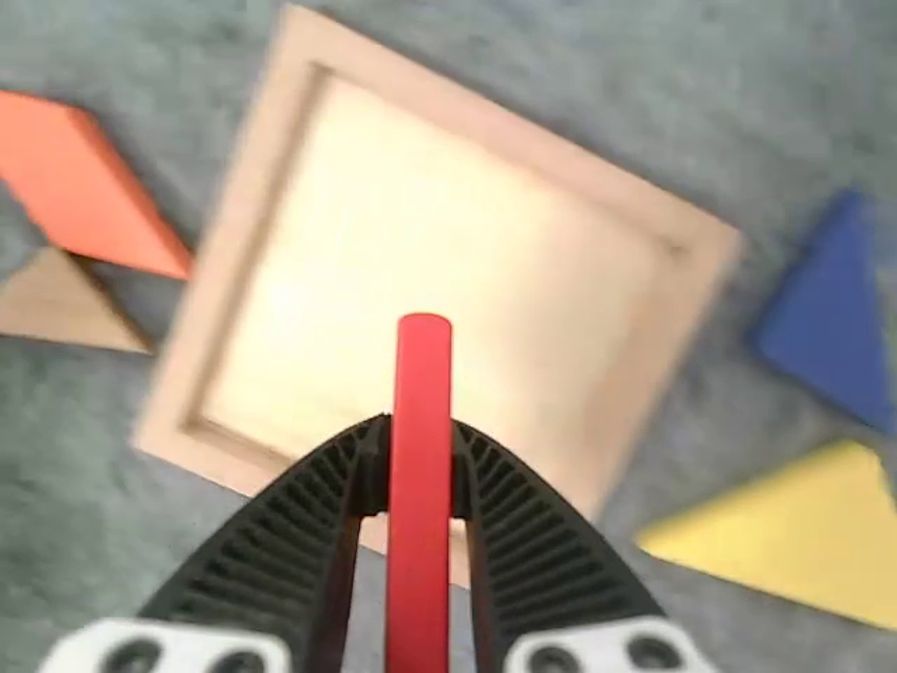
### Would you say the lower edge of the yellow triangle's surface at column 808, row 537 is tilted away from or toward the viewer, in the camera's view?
away

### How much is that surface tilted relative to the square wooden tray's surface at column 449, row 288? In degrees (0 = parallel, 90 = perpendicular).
3°

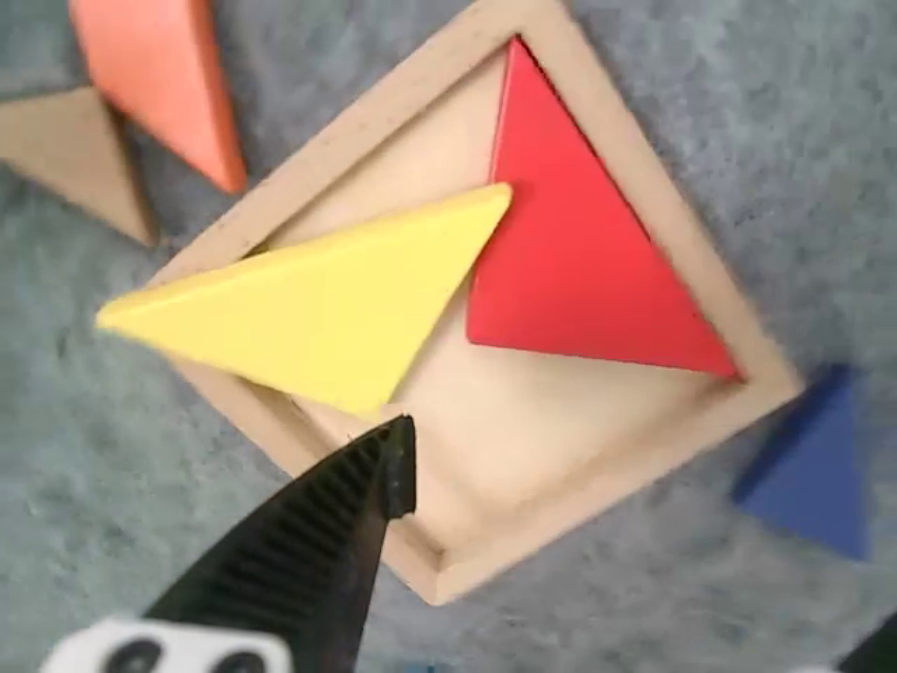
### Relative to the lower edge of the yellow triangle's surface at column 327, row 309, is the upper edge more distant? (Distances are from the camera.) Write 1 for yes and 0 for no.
0

